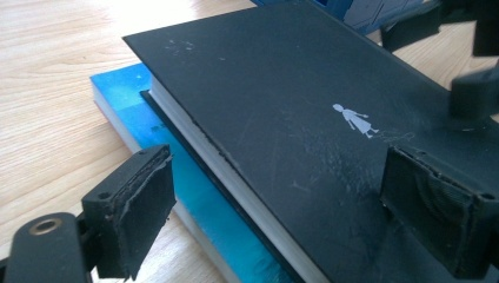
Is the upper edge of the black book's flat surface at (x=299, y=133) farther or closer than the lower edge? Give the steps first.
Normal (right, down, forward): [0.14, -0.57, -0.81]
Result: farther
